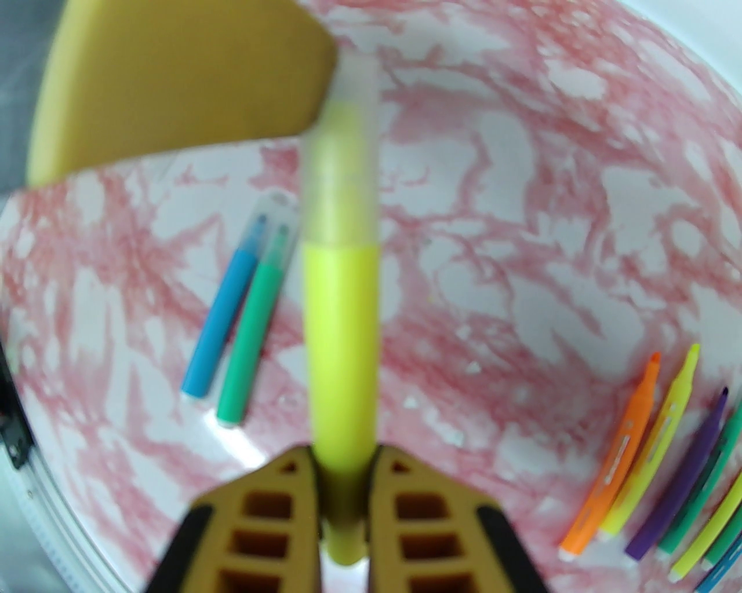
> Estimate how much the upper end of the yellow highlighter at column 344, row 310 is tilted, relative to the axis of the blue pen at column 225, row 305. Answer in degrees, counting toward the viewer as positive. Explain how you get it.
Ends: upper column 343, row 51; lower column 346, row 564
Axis, lower to upper (right, down, forward): [0.01, -0.97, -0.24]
Other ends: upper column 263, row 214; lower column 193, row 397
Other axis, lower to upper: [0.33, -0.93, 0.15]
Result: 22
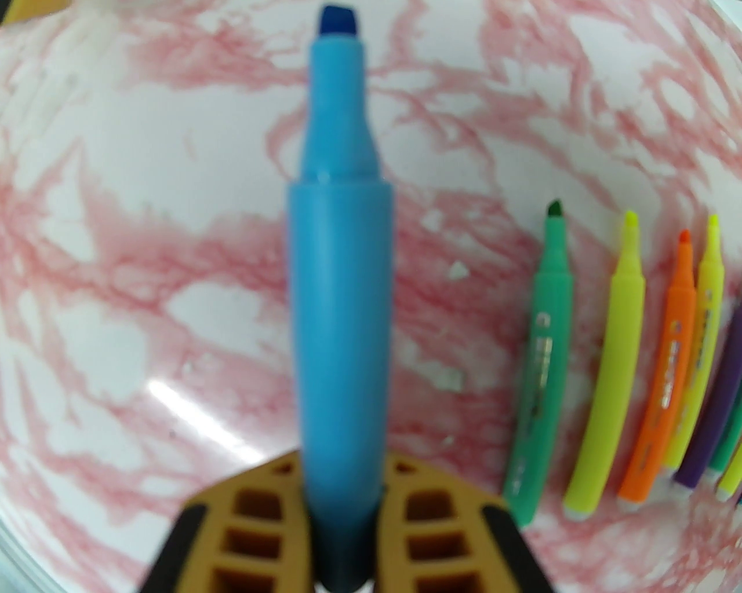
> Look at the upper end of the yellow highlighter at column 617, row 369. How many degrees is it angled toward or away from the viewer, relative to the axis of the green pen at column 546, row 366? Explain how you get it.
Ends: upper column 628, row 211; lower column 574, row 520
Axis, lower to upper (right, down, forward): [0.15, -0.99, 0.04]
Other ends: upper column 553, row 200; lower column 512, row 526
Other axis, lower to upper: [0.09, -1.00, 0.04]
Result: away from the viewer by 2 degrees
